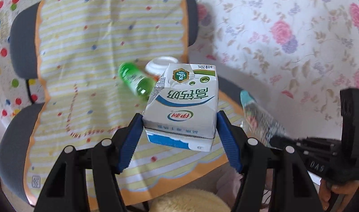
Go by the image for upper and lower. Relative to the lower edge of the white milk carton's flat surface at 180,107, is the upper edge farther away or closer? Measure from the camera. Farther away.
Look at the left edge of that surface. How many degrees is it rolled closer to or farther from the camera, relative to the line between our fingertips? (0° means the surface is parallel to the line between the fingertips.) 4° farther.
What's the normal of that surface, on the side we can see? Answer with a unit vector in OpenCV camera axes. (-0.06, -0.80, -0.60)
